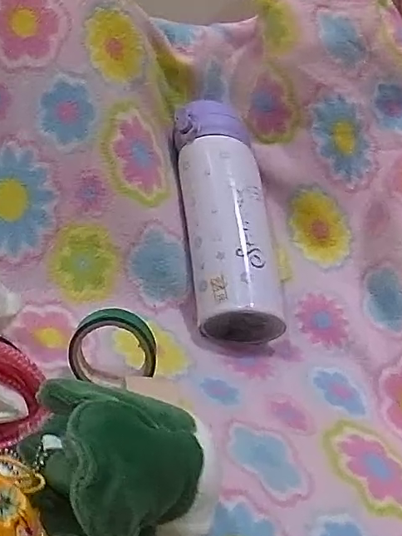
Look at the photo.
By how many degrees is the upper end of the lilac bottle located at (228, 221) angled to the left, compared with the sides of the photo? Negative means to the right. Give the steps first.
Ends: upper (201, 100); lower (245, 345)
Result: 10

